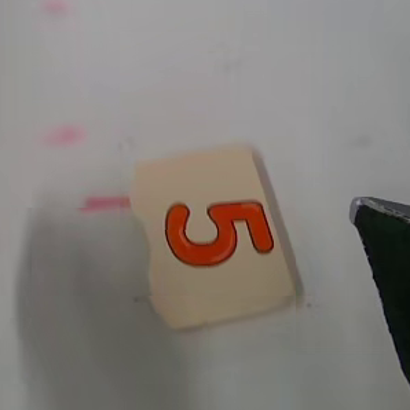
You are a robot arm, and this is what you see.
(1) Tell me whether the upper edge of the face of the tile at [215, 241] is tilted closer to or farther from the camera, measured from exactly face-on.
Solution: Farther
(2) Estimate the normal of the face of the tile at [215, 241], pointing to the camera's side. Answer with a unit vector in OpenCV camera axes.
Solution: [0.09, -0.34, -0.94]
